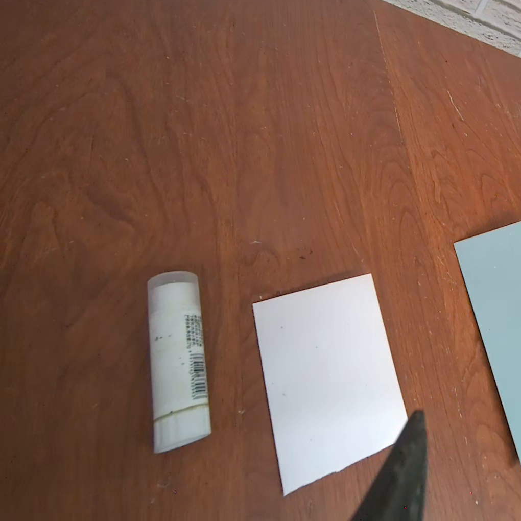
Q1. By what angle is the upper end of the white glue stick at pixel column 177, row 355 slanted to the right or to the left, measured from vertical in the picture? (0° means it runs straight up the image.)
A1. To the left by 2 degrees.

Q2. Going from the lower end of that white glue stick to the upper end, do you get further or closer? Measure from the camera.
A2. Further.

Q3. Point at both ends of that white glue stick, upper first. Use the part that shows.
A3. column 174, row 271 and column 181, row 446

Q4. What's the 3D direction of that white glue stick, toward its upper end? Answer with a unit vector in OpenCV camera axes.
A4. [-0.12, -0.91, 0.40]

